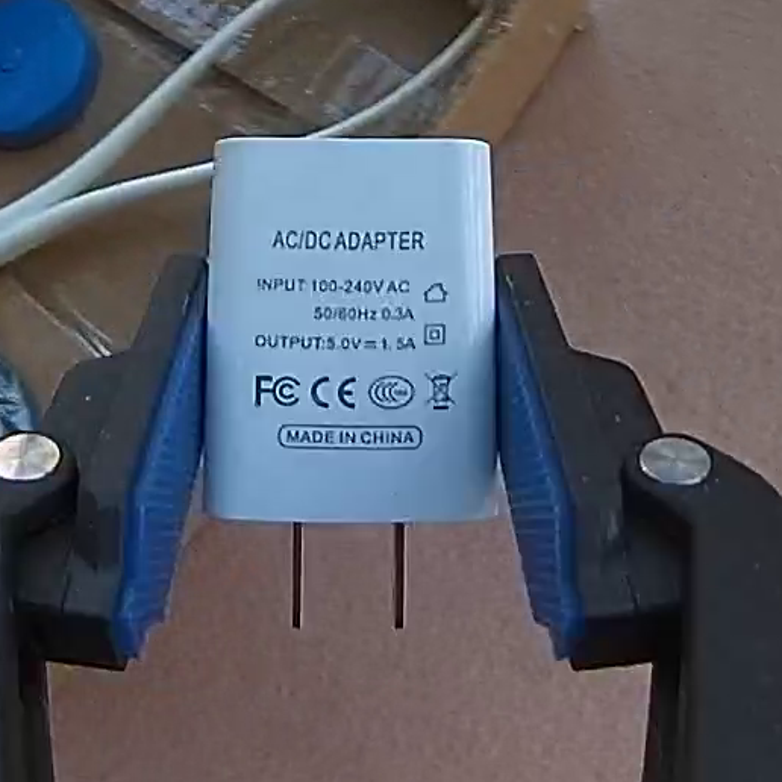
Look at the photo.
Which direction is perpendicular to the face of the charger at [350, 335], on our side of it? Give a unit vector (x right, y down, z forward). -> x=0.05, y=0.02, z=-1.00
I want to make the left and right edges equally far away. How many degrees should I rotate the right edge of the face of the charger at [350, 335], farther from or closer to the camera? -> Turn it closer to the camera by 1°.
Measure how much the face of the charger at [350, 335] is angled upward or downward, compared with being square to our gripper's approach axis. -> Up by 35°.
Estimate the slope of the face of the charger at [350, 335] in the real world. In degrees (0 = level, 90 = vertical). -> 15°.
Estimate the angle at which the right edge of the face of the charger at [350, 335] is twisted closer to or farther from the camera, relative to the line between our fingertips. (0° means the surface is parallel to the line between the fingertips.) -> 0°.
